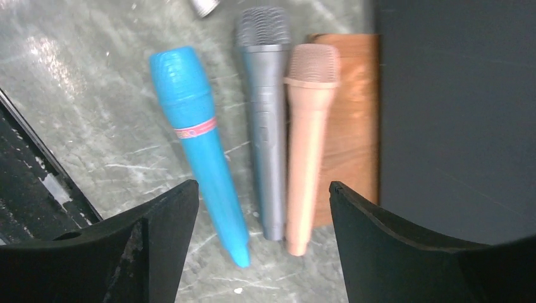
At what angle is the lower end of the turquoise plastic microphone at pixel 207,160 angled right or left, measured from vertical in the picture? 19° right
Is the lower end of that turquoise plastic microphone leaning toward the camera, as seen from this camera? No
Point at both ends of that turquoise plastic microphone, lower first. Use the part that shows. 245,267 and 169,50
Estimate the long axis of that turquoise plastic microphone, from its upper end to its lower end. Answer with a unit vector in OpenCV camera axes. [0.21, 0.87, 0.44]
